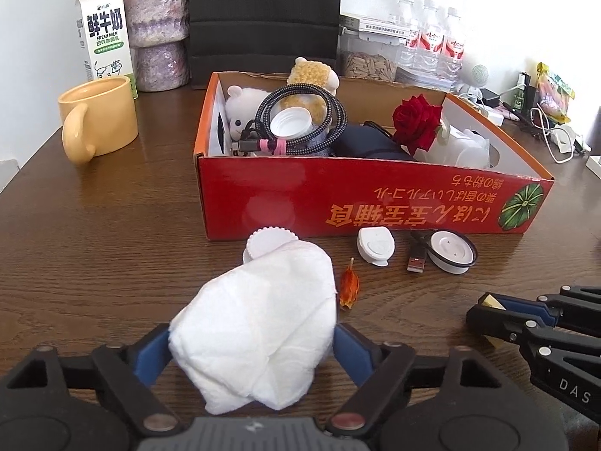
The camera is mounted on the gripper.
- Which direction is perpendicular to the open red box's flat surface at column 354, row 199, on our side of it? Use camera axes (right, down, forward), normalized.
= x=0.15, y=0.69, z=-0.71
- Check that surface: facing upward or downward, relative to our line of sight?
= down
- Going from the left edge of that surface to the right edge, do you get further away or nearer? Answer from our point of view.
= further away
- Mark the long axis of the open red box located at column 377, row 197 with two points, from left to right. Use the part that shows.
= column 195, row 195 and column 552, row 213
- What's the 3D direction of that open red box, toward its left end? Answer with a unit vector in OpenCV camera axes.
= x=-0.98, y=0.00, z=-0.21
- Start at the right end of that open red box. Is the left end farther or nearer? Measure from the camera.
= nearer
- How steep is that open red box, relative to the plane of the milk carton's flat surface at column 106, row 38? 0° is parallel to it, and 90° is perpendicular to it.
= 35 deg
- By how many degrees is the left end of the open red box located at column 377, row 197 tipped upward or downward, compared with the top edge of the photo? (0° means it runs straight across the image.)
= 3 deg up
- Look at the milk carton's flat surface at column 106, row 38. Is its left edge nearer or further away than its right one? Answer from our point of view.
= nearer
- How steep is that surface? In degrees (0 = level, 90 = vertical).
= 89 deg
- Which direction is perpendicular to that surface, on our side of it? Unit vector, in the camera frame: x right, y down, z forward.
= x=0.69, y=0.50, z=-0.52
